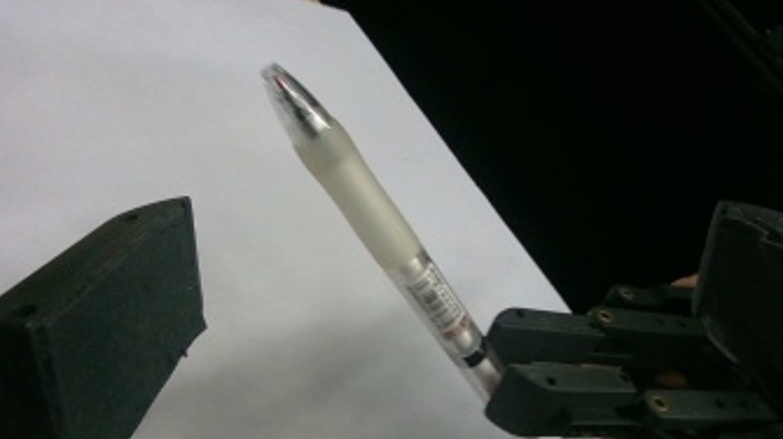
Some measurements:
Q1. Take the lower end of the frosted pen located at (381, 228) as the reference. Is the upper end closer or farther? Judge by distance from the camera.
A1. closer

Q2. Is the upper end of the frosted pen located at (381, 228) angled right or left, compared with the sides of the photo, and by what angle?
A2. left by 35 deg

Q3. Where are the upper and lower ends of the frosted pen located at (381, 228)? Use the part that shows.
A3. (267, 67) and (497, 393)

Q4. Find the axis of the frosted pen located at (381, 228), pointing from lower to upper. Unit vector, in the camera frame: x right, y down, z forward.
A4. [-0.49, -0.72, -0.49]

